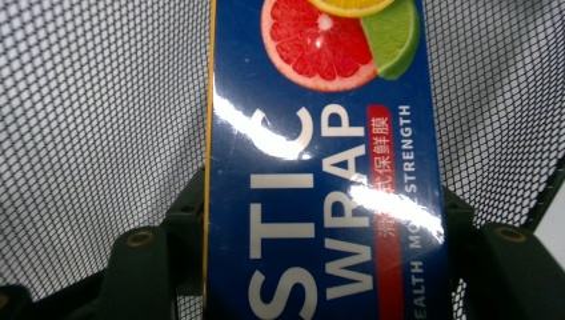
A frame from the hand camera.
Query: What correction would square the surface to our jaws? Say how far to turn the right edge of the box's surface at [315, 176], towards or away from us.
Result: Turn it 2 deg away from us.
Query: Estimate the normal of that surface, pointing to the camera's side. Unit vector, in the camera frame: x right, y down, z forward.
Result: (-0.03, -0.16, -0.99)
